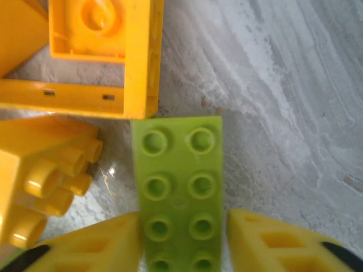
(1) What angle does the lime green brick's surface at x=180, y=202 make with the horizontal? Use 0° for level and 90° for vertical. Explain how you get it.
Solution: Normal (right, down, forward): [0.01, 0.16, -0.99]
Up: [-0.01, 0.17, -0.98]
Result: 1°
